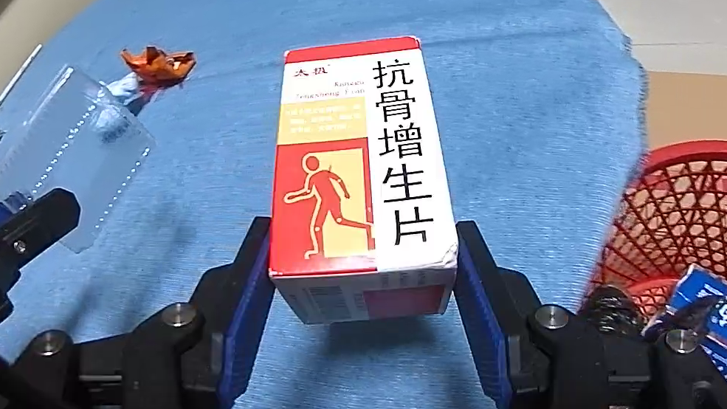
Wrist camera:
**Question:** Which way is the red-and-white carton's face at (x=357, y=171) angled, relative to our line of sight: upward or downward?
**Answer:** upward

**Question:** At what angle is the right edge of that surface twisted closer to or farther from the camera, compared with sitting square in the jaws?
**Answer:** 7° closer to the camera

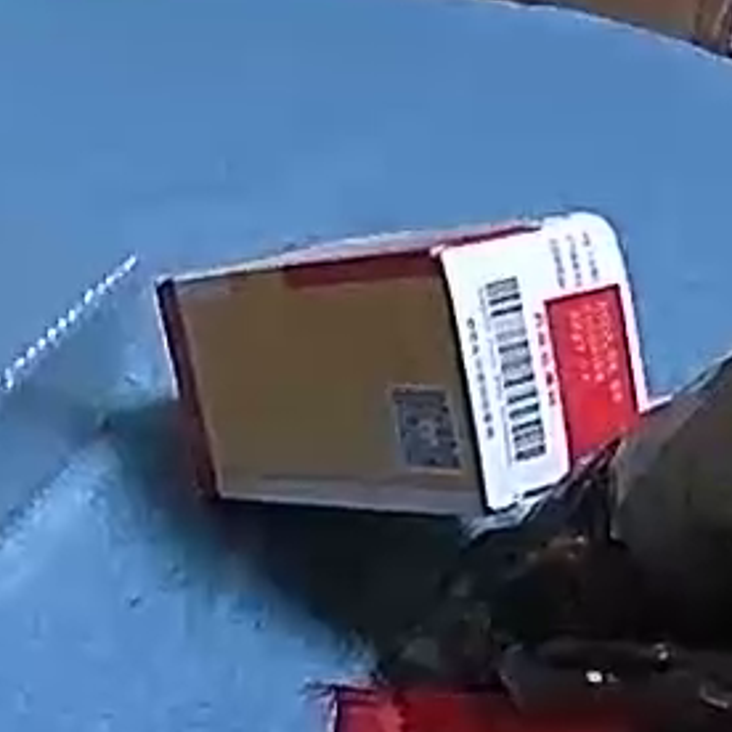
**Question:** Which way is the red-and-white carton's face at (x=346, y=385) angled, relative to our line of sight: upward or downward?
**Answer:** downward

